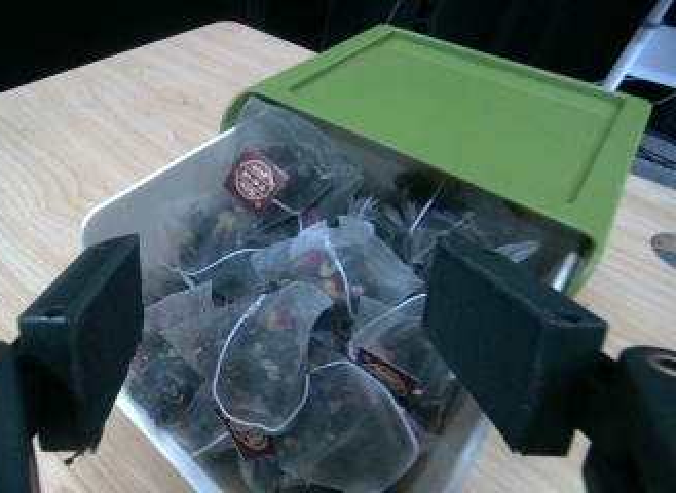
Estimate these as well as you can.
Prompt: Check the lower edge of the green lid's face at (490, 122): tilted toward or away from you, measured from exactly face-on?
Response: Toward

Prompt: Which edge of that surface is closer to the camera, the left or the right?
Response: Left

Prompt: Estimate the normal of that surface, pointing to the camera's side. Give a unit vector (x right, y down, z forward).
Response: (0.19, -0.73, -0.65)

